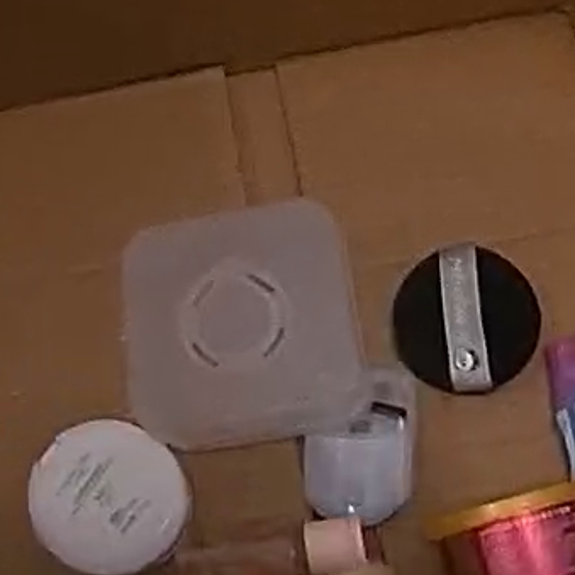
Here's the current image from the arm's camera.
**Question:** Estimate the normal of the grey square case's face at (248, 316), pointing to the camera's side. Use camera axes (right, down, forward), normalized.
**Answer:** (-0.17, -0.32, -0.93)

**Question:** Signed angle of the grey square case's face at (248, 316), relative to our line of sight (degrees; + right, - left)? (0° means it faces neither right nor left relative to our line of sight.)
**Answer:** -12

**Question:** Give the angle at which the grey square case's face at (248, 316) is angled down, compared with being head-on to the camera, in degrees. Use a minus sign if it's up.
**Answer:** -17

